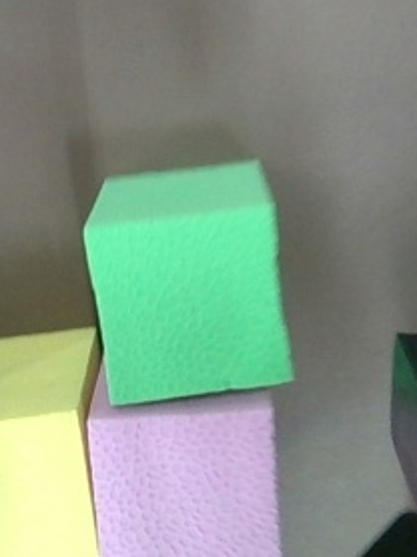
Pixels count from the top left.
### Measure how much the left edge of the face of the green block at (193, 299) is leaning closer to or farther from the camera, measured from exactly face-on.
Closer to the camera by 4 degrees

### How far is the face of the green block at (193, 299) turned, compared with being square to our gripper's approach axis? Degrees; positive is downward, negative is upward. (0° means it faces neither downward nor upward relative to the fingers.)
1

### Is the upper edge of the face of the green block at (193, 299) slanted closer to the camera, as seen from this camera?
Yes

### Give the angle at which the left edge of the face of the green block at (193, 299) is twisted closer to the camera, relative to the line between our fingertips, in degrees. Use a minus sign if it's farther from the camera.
5

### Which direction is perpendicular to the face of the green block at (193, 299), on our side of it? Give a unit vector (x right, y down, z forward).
[0.08, 0.33, -0.94]

